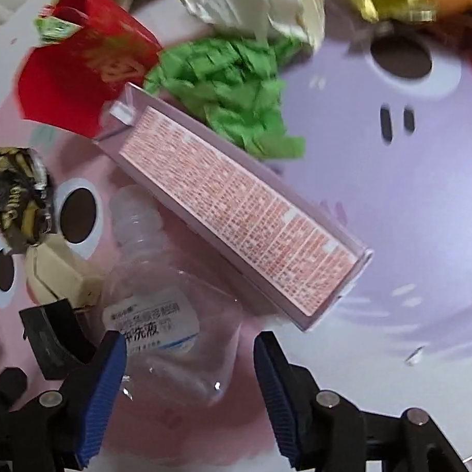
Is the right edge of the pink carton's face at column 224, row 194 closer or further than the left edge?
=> closer
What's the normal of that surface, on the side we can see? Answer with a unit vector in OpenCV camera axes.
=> x=-0.38, y=-0.01, z=-0.92
